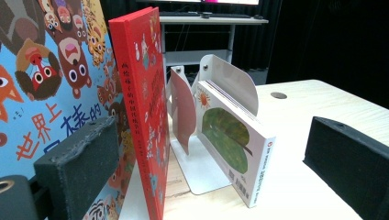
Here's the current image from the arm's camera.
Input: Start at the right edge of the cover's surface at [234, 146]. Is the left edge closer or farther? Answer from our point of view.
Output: Farther.
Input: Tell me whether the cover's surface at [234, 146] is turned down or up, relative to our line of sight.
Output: Down.
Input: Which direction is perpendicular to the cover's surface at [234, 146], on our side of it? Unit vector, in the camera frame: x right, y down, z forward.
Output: (-0.91, 0.21, -0.36)
